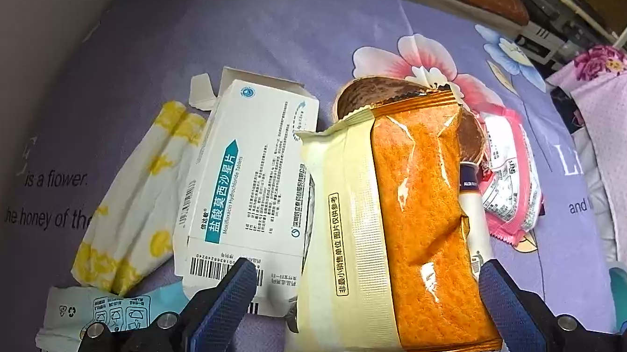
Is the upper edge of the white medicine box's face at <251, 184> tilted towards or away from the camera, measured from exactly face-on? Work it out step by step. Normal (right, down, forward): x=0.24, y=-0.43, z=-0.87
Result: Away.
